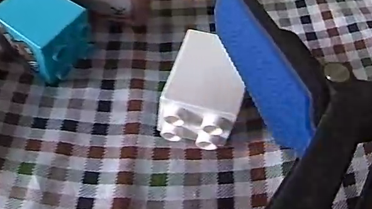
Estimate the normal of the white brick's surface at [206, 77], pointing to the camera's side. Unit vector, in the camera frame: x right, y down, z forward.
(0.09, -0.47, -0.88)

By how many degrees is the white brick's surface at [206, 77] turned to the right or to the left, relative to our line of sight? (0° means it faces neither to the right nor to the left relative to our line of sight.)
to the right by 8 degrees

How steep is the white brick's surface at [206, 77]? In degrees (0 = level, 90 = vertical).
2 degrees

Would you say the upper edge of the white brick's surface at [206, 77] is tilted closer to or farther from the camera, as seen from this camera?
farther from the camera

